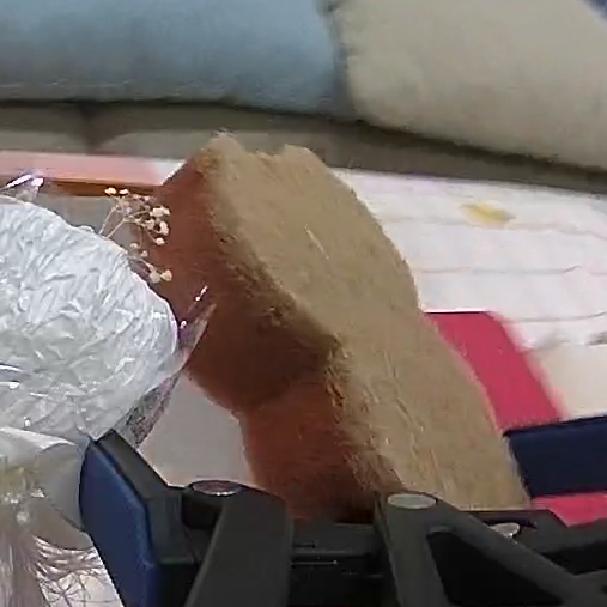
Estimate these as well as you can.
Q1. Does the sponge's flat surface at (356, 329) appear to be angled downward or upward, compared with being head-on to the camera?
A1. up

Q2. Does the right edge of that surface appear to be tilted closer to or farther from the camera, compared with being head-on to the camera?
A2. farther

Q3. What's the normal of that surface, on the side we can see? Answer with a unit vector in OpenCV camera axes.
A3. x=0.68, y=-0.55, z=-0.48

